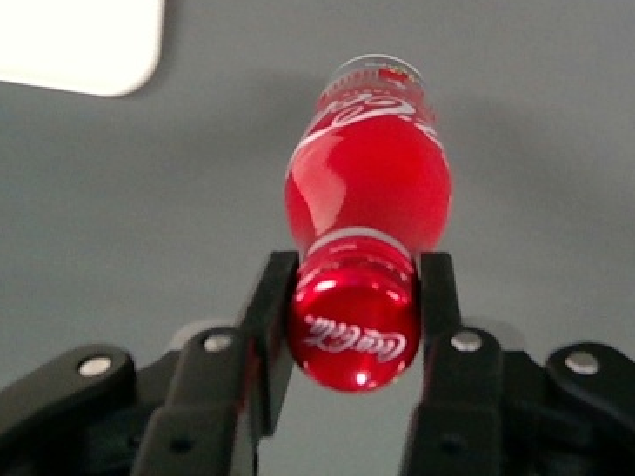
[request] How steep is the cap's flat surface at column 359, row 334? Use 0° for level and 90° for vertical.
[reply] 4 degrees
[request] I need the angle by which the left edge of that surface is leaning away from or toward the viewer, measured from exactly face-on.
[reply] away by 3 degrees
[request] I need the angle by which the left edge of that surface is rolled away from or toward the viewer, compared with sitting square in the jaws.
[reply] 0 degrees
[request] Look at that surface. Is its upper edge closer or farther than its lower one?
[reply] closer
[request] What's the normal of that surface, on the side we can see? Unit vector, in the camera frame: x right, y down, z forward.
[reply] x=-0.11, y=0.36, z=-0.93
